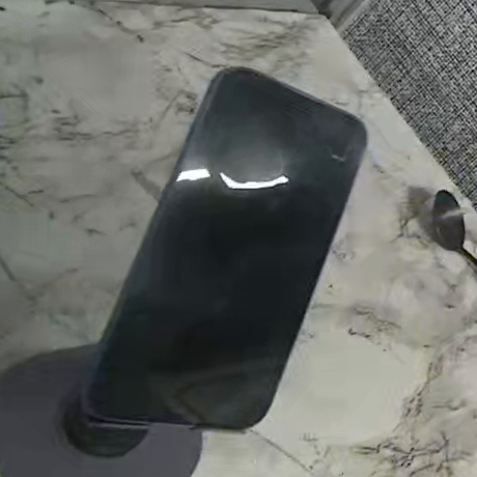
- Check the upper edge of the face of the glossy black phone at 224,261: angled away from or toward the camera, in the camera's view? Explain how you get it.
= Normal (right, down, forward): [0.30, 0.16, -0.94]
Result: Toward.
